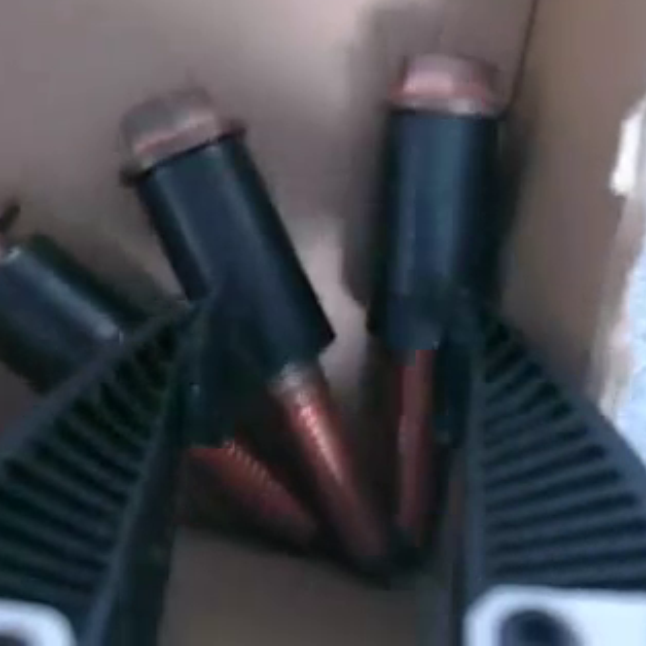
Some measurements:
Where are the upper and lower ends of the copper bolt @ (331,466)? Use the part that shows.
(290,366) and (375,573)
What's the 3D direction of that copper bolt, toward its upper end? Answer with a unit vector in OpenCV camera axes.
[-0.36, -0.88, -0.31]
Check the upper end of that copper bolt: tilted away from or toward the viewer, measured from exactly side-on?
toward
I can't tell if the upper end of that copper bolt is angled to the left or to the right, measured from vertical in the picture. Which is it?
left
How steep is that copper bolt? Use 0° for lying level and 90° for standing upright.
10 degrees
